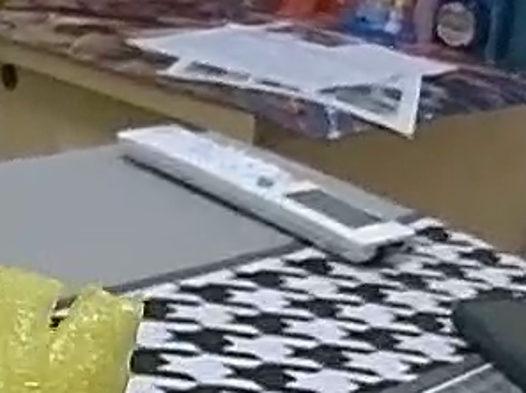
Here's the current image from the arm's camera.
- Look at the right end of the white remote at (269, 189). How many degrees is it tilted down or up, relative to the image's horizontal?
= 23° down
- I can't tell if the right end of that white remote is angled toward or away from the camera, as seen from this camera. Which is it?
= Toward
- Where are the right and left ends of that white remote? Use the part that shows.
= (416, 253) and (121, 129)
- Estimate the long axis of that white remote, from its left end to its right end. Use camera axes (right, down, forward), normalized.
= (0.76, 0.32, -0.56)
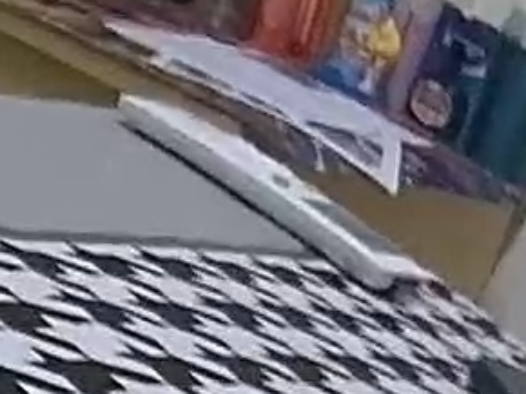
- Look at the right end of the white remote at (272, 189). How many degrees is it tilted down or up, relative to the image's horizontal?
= 34° down
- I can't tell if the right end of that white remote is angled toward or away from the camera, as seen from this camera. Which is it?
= Toward
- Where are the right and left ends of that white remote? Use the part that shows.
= (415, 293) and (122, 96)
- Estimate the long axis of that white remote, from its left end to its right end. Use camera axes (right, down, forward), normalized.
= (0.69, 0.43, -0.58)
